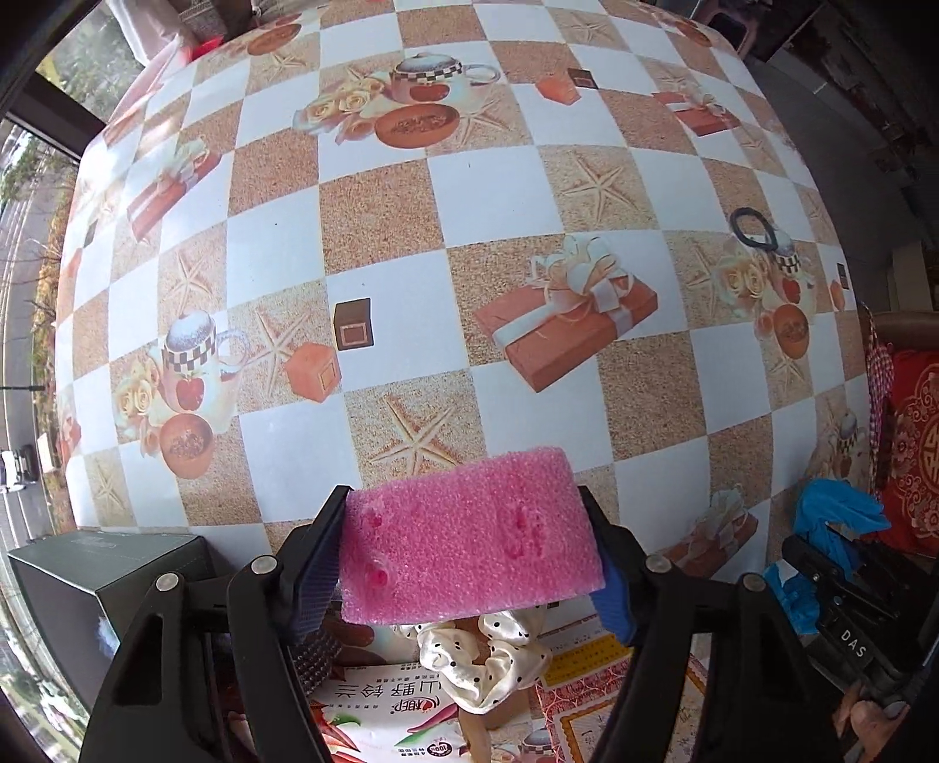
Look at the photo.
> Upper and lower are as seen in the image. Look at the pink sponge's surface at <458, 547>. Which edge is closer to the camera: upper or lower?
Lower.
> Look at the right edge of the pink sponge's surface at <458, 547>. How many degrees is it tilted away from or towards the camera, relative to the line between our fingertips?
Towards by 11°.
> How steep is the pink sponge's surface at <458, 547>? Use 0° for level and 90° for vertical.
34°.
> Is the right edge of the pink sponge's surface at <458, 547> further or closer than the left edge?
Closer.
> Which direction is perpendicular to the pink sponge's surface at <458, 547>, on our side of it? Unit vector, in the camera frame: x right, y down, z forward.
x=-0.16, y=-0.56, z=-0.81
